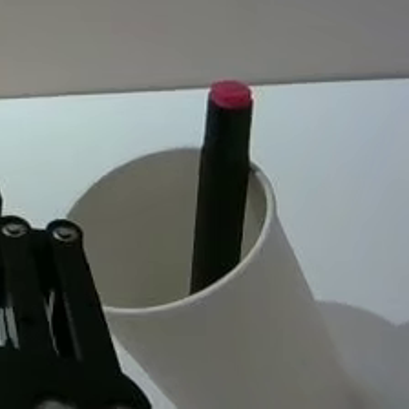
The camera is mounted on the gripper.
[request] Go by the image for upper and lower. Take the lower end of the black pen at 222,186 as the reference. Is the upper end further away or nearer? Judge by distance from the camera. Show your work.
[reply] Ends: upper 232,80; lower 212,298
Axis, lower to upper (right, down, forward): (0.12, -0.86, -0.49)
Result: nearer
